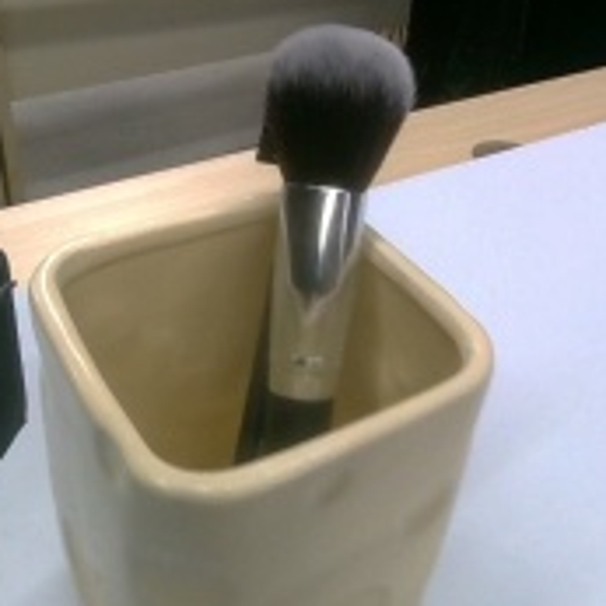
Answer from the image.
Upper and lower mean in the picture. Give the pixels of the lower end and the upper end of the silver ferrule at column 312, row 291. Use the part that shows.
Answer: column 304, row 399 and column 320, row 186
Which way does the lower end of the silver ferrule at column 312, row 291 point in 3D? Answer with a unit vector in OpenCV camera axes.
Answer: x=-0.08, y=0.98, z=0.16
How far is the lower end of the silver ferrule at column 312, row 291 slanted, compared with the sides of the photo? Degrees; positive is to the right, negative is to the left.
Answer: -4
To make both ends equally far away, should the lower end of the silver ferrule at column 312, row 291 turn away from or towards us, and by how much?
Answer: turn it towards us by 8 deg
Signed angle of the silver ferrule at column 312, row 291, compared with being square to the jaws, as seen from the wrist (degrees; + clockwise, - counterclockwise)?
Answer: 5
